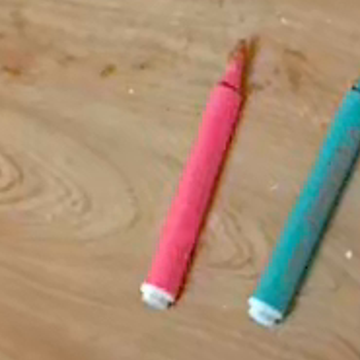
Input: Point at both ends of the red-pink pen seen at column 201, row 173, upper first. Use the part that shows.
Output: column 247, row 39 and column 154, row 308
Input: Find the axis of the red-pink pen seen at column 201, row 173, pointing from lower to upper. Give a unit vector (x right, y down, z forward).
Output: (0.33, -0.89, 0.31)
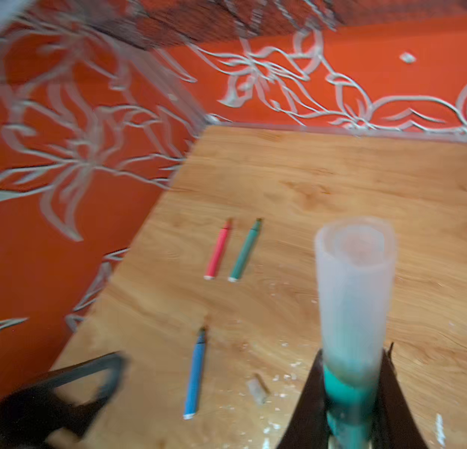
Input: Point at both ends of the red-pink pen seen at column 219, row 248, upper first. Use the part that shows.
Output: column 229, row 218 and column 208, row 280
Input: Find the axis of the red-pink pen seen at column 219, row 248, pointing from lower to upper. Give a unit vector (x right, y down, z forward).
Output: (0.27, -0.90, 0.33)
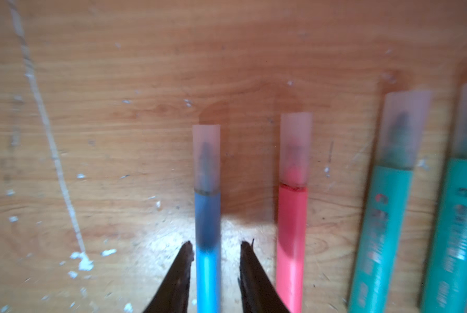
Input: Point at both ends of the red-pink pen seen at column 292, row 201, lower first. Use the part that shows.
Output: column 288, row 312 and column 295, row 112
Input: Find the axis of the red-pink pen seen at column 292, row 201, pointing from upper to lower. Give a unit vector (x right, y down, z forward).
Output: (0.01, 0.99, 0.17)
